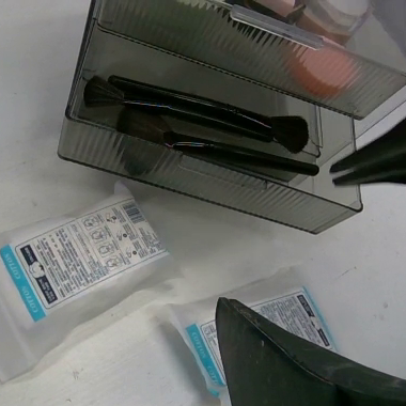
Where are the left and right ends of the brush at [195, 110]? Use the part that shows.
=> [86, 81] and [308, 140]
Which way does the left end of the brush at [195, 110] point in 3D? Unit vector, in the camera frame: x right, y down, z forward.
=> [-0.92, -0.22, -0.34]
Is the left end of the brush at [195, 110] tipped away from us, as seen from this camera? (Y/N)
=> N
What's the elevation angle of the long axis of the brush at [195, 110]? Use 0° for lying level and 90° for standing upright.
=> 2°
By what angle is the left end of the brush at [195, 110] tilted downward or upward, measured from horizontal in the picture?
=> upward by 15°
